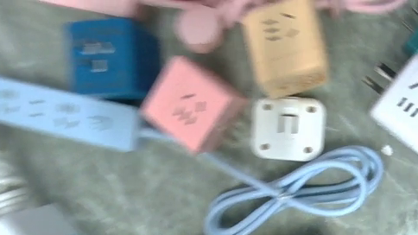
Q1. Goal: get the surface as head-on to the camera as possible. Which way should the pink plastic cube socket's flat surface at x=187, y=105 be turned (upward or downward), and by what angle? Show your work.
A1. Normal (right, down, forward): [-0.35, -0.03, -0.94]
Result: turn it 4 degrees downward

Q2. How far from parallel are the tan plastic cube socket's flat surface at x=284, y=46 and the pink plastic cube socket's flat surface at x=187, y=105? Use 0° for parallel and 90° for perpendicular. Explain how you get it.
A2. Normal (right, down, forward): [-0.36, -0.14, -0.92]
Other normal: [-0.35, -0.03, -0.94]
Result: 6 degrees

